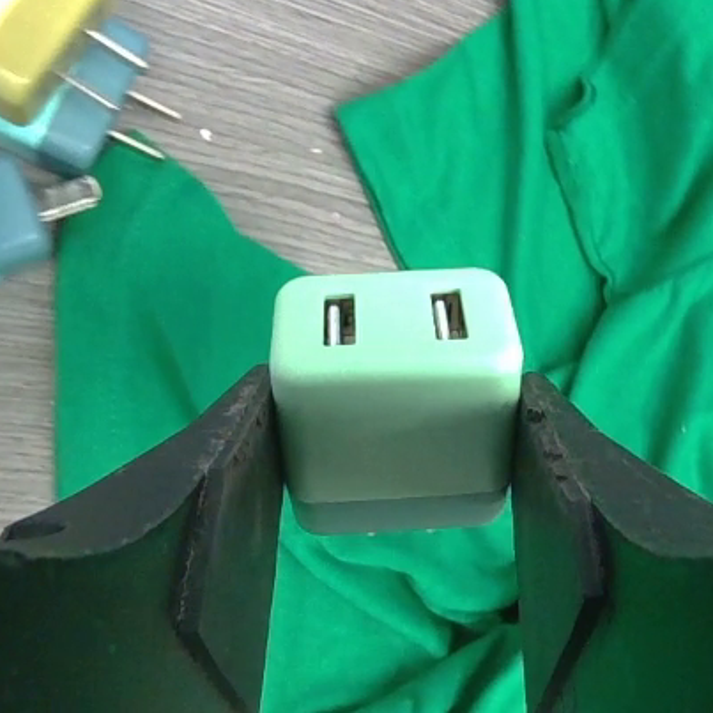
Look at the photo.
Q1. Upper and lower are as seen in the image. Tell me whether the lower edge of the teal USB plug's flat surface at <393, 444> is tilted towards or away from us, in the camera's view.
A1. away

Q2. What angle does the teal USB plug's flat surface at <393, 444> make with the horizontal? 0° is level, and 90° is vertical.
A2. 46 deg

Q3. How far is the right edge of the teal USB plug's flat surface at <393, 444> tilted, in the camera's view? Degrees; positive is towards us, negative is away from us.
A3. -4

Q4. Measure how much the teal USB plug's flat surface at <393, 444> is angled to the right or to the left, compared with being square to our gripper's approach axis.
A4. right by 3 deg

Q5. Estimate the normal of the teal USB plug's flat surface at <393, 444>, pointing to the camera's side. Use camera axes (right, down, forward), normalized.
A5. (0.00, 0.67, -0.74)

